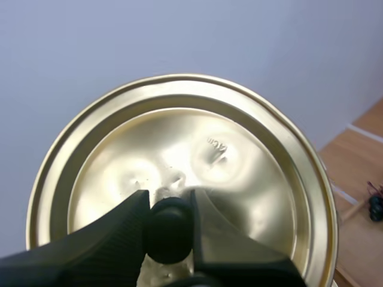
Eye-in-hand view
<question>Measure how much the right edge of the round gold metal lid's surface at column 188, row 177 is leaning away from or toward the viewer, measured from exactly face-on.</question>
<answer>Toward the viewer by 5°</answer>
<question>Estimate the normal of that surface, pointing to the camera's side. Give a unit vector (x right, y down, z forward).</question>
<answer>(-0.08, -0.06, -1.00)</answer>
